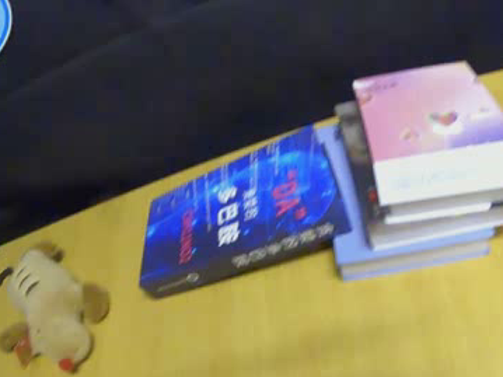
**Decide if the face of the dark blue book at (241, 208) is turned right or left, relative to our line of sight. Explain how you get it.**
Normal (right, down, forward): [-0.50, -0.65, -0.57]
Result: Left

